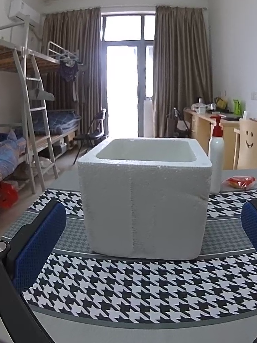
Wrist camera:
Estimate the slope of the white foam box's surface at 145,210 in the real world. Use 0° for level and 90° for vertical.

89°

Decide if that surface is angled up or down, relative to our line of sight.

down

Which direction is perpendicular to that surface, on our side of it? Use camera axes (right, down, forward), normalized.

x=-0.15, y=0.36, z=-0.92

